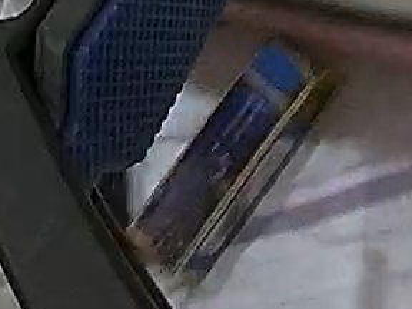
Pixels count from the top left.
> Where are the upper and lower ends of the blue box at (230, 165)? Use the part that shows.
(308, 58) and (153, 269)
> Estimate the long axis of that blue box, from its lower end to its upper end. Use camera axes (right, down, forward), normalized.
(0.57, -0.77, -0.28)
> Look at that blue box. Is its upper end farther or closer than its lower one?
Closer
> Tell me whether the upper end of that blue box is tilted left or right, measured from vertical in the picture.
Right
